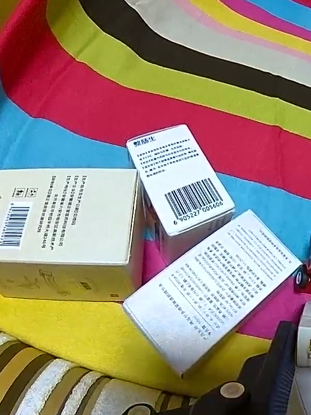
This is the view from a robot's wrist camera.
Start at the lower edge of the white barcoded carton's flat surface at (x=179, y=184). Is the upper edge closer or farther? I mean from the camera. farther
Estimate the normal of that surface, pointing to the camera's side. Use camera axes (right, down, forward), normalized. x=-0.03, y=-0.54, z=-0.84
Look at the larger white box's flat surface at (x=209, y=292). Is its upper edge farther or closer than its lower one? farther
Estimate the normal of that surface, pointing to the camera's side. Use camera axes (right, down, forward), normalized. x=-0.04, y=-0.54, z=-0.84
